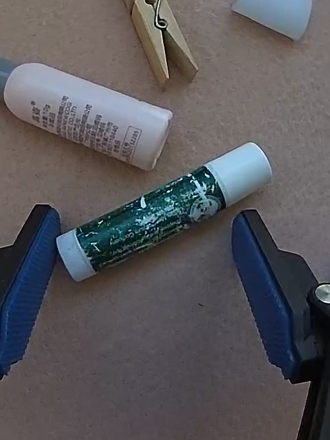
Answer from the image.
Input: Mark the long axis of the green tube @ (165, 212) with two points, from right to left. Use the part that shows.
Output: (267, 157) and (62, 262)
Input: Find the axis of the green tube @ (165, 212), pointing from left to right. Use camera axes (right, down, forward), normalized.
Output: [0.88, -0.46, 0.15]
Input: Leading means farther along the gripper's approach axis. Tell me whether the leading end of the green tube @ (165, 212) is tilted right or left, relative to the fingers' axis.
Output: right
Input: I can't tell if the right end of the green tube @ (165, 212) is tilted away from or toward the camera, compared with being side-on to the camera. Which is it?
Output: away
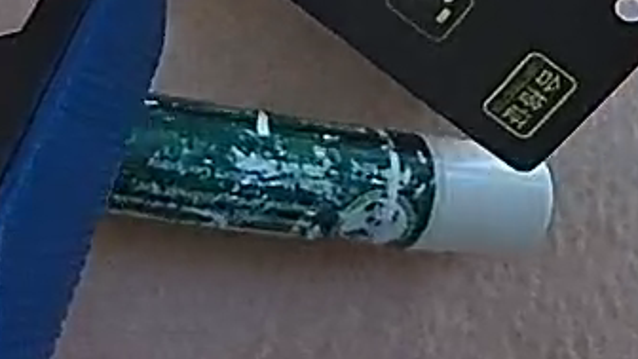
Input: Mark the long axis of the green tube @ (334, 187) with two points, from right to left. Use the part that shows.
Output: (554, 211) and (117, 149)
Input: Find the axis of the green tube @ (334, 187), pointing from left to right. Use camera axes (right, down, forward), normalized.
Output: [0.88, 0.13, 0.46]
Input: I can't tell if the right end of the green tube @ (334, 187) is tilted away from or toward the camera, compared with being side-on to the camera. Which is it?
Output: away
